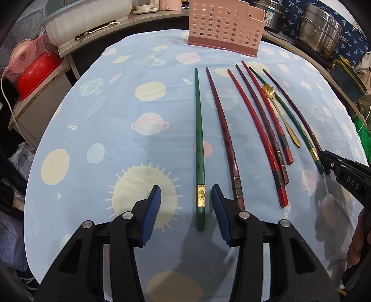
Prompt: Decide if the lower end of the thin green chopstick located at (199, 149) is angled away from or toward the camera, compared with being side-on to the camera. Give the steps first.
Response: Ends: lower (200, 230); upper (195, 68)
Axis, upper to lower (right, down, forward): [-0.03, 0.87, -0.49]
Result: Toward the camera.

